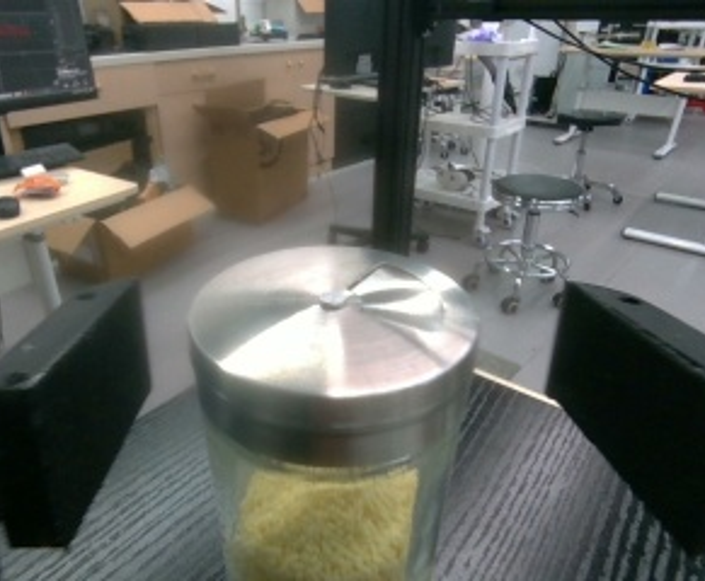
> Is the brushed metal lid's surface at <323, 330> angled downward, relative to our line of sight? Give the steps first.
Normal (right, down, forward): (0.02, -0.85, -0.52)
Result: No
